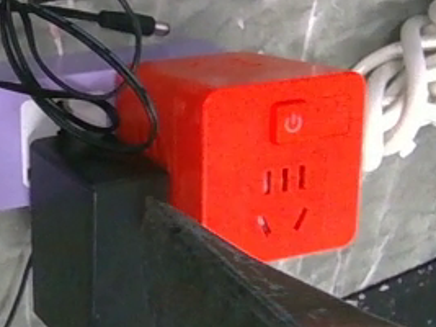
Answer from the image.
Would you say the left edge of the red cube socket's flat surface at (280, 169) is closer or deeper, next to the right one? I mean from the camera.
closer
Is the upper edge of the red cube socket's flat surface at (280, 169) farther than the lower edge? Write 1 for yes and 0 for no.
0
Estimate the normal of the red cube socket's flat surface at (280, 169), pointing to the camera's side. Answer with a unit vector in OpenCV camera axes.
(0.55, 0.25, -0.80)
